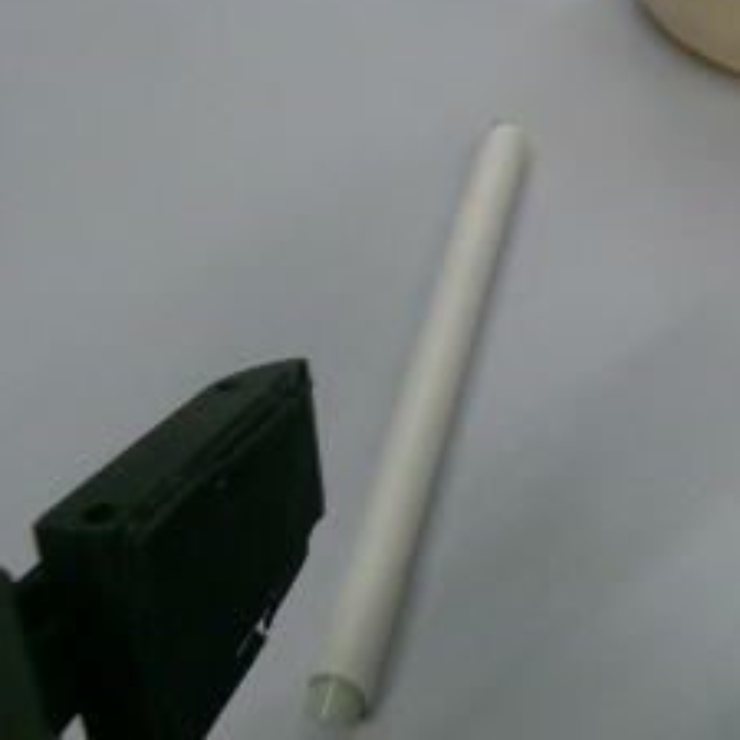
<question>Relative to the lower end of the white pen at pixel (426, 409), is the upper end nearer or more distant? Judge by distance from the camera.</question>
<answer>More distant</answer>
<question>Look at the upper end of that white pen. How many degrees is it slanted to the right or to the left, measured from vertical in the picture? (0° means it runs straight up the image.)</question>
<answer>Right by 17 deg</answer>
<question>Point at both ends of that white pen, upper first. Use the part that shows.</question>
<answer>(514, 125) and (330, 727)</answer>
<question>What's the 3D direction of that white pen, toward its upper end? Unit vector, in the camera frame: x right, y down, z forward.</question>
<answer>x=0.30, y=-0.91, z=0.30</answer>
